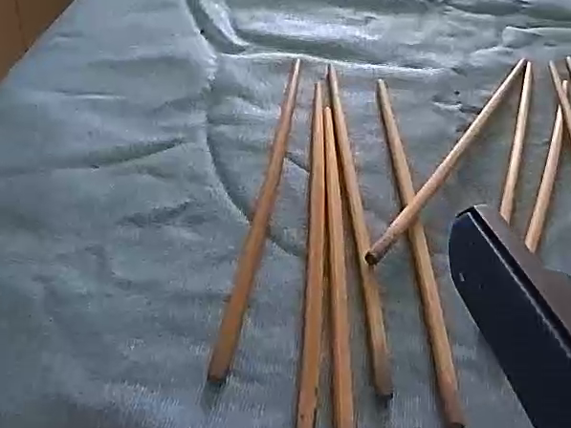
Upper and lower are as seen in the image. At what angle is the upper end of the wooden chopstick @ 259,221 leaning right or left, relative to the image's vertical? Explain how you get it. Ends: upper 300,58; lower 214,381
Result: Right by 15°.
